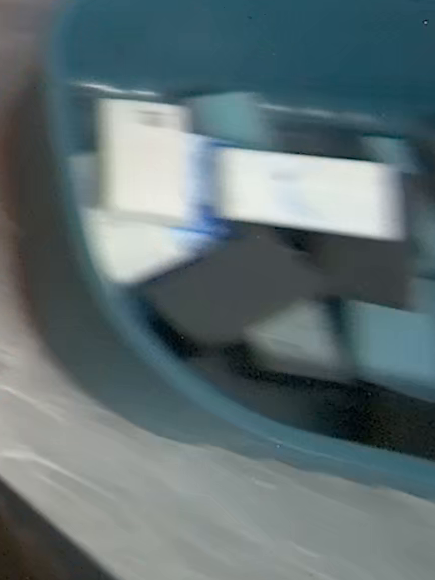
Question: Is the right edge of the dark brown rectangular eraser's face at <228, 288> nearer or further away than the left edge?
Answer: further away

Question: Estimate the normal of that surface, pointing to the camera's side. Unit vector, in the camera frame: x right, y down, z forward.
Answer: x=0.26, y=-0.19, z=-0.95

